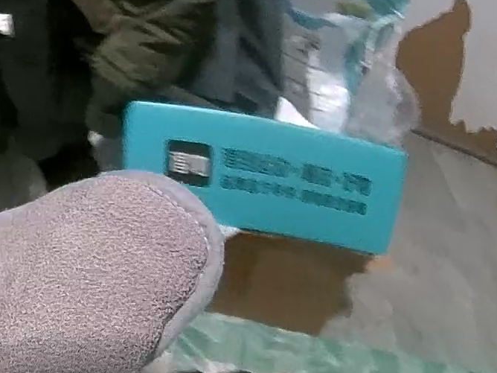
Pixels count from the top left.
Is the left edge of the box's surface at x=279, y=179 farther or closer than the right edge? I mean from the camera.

Closer.

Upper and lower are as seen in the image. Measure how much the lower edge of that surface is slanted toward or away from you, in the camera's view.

Away by 17°.

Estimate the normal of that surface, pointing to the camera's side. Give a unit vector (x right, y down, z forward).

x=0.14, y=0.31, z=-0.94

